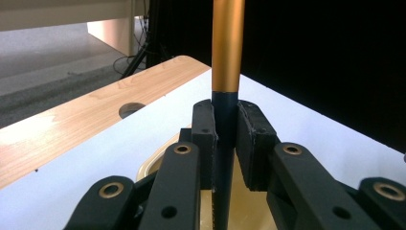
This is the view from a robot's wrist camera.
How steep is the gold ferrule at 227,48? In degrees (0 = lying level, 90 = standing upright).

67°

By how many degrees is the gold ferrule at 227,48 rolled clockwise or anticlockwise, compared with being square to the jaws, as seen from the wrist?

0°

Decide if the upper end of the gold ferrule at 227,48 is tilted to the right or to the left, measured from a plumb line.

to the left

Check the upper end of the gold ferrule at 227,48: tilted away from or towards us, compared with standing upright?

away from us

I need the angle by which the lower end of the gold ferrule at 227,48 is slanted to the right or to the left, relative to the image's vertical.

2° to the left

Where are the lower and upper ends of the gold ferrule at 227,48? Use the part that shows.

226,91 and 229,0

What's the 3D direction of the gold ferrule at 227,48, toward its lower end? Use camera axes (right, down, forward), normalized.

[0.00, 0.94, 0.34]

